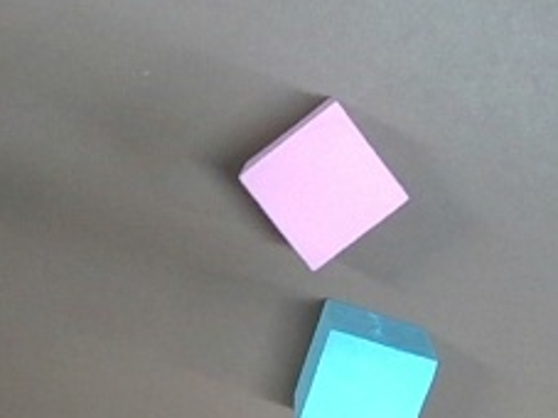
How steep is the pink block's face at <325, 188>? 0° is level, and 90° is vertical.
1 degree
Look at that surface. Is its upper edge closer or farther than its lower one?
closer
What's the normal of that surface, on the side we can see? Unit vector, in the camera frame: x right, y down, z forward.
(-0.04, 0.17, -0.98)
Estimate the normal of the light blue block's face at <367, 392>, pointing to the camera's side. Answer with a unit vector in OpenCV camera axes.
(-0.02, 0.17, -0.99)
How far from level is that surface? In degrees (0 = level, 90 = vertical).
1 degree
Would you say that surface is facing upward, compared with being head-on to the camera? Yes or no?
no
